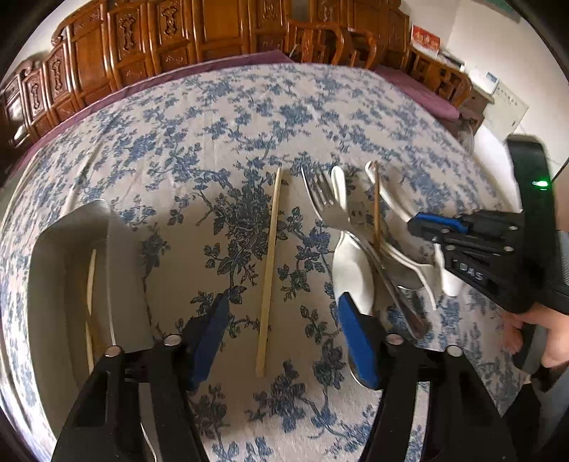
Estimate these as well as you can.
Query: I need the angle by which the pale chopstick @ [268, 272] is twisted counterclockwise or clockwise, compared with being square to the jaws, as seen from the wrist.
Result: 5 degrees clockwise.
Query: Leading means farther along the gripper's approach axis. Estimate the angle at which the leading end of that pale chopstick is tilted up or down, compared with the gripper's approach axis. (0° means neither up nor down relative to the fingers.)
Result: 48 degrees up.
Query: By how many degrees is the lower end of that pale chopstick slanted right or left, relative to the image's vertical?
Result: 5 degrees left.
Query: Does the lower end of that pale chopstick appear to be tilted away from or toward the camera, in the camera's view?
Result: Toward.
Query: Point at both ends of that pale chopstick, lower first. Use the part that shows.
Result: [260, 377] and [279, 167]
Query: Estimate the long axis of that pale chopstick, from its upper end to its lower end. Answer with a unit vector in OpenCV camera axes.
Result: (-0.06, 0.87, -0.49)
